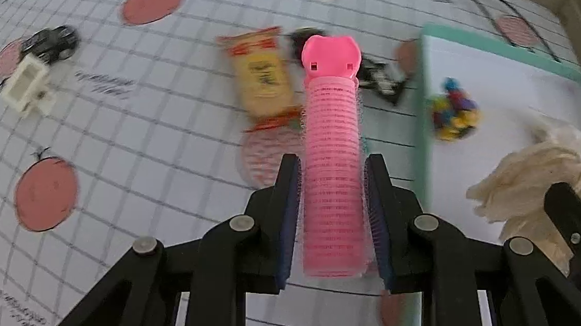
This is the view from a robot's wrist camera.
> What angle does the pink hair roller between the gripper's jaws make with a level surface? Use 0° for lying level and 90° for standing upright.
8 degrees.
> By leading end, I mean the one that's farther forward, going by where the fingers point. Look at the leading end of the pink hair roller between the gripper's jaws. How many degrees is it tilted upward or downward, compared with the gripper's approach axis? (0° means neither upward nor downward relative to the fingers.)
Upward by 46 degrees.
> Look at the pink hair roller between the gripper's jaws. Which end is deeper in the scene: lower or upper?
The upper end.
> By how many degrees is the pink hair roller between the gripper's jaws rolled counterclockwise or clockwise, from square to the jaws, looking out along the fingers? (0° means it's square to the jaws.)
Counterclockwise by 3 degrees.
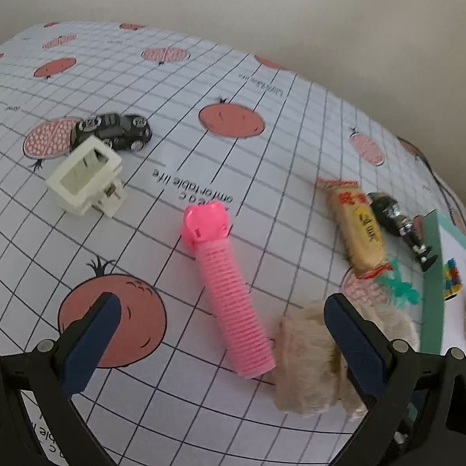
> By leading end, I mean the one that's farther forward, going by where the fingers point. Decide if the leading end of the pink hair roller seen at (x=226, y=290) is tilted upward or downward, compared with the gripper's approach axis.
Upward.
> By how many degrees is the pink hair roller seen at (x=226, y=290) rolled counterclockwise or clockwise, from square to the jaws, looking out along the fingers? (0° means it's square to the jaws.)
Counterclockwise by 22 degrees.
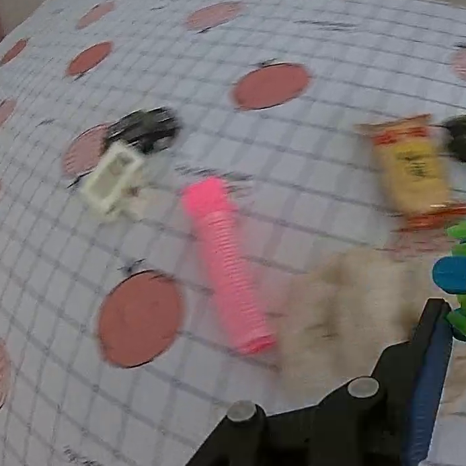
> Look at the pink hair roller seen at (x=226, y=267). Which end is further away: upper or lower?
The upper end.
